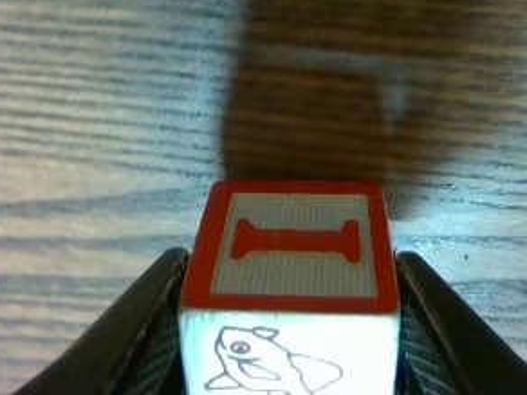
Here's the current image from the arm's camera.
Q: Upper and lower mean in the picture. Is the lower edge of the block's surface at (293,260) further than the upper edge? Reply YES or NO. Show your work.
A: Normal (right, down, forward): x=-0.03, y=-0.74, z=-0.67
Result: NO
